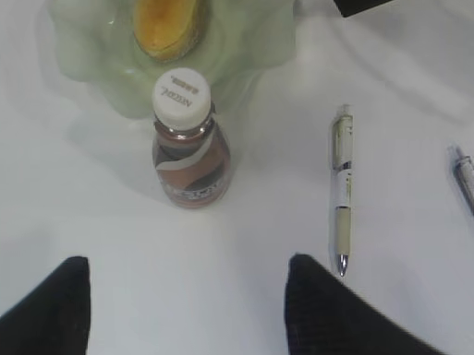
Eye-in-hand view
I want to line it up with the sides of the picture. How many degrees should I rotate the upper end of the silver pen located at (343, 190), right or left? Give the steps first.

Ends: upper (343, 105); lower (343, 276)
Result: 0°

